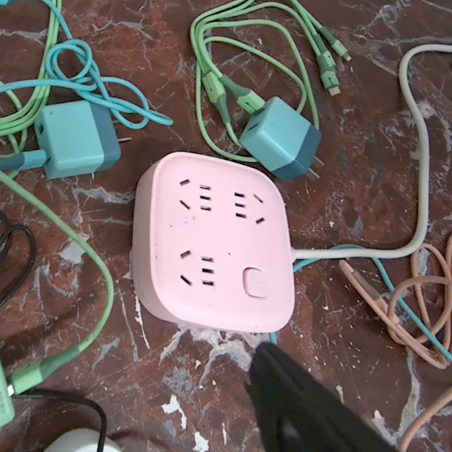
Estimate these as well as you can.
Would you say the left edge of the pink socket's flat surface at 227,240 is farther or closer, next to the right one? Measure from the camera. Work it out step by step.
Normal (right, down, forward): [0.58, -0.23, -0.78]
Result: Closer
